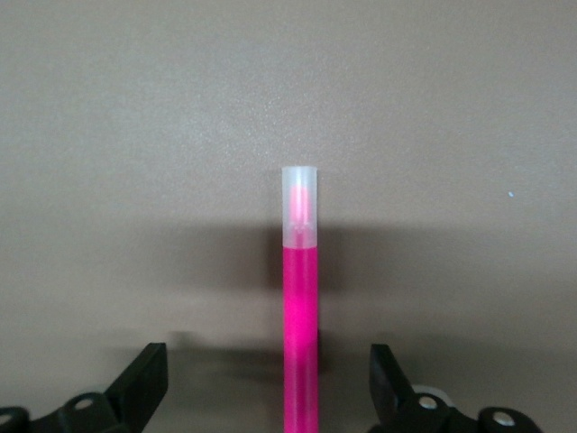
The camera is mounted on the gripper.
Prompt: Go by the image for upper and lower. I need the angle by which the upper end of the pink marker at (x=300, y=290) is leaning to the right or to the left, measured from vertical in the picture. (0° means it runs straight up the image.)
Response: 0°

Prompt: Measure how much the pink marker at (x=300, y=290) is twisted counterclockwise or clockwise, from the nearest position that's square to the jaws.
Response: CW by 1°

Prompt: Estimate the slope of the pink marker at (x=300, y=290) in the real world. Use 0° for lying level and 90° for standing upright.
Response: 2°

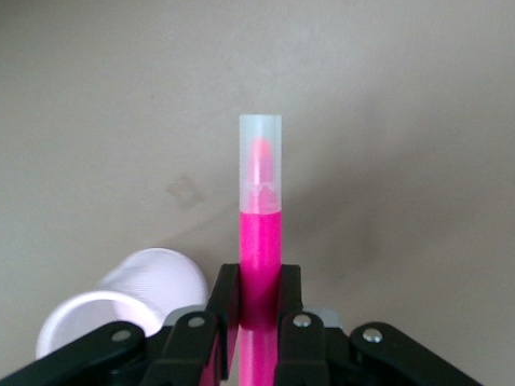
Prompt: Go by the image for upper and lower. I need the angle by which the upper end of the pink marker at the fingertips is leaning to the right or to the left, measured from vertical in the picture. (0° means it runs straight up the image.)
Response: 0°

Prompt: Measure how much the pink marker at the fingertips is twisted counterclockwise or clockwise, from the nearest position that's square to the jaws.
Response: CW by 1°

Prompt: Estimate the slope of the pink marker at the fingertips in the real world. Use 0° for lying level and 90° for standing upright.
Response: 12°

